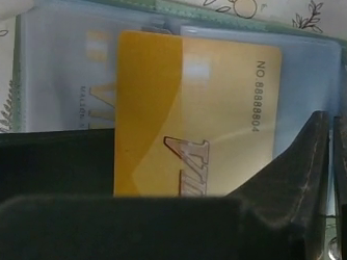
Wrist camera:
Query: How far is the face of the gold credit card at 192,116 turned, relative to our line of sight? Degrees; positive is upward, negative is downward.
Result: -16
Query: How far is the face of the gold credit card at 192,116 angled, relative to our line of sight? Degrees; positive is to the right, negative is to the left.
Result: -23
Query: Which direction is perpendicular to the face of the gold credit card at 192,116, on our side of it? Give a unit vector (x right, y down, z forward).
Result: (-0.40, 0.28, -0.87)
